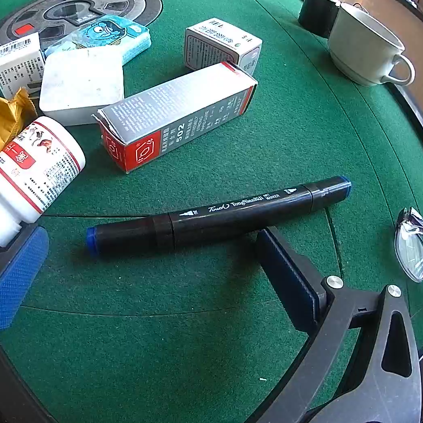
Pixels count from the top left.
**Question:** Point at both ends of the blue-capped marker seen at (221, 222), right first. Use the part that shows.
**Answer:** (351, 182) and (86, 246)

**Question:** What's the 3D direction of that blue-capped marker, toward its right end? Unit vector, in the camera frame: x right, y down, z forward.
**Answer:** [0.94, -0.20, 0.28]

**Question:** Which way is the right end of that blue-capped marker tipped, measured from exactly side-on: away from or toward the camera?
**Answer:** Away

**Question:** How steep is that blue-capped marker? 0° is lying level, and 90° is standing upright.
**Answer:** 1 deg

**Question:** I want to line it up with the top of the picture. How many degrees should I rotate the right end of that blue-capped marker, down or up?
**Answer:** Turn it 13 deg down

